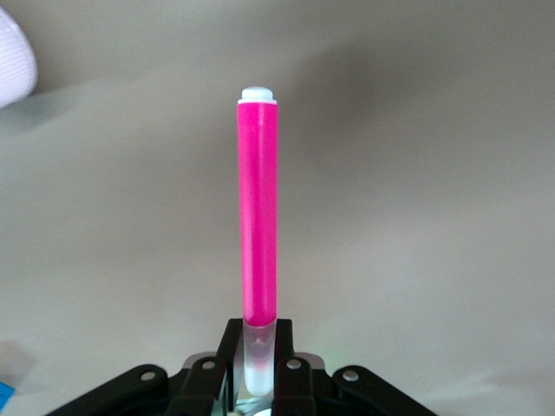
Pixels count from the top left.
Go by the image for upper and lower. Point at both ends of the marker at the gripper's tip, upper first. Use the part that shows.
(256,87) and (261,395)
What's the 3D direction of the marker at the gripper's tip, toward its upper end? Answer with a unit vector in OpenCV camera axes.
(0.00, -0.96, -0.27)
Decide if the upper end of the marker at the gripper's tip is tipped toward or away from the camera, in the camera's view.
Toward the camera
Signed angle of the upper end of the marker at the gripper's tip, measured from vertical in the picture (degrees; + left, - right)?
1
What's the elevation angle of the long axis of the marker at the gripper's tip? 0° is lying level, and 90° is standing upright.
22°
